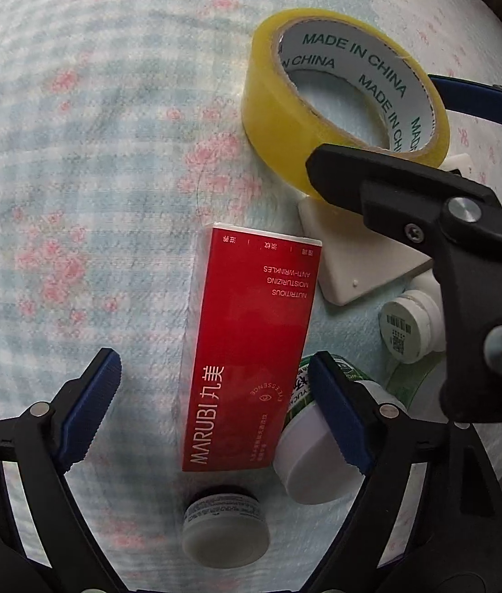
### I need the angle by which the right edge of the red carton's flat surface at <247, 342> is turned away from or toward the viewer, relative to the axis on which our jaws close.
away by 8°

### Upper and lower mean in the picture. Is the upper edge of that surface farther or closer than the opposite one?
closer

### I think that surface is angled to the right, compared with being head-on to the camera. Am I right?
yep

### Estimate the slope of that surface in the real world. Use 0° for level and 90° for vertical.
2°

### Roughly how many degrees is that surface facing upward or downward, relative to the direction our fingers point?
up by 7°

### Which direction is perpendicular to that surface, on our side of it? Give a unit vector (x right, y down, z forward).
[0.27, 0.21, -0.94]

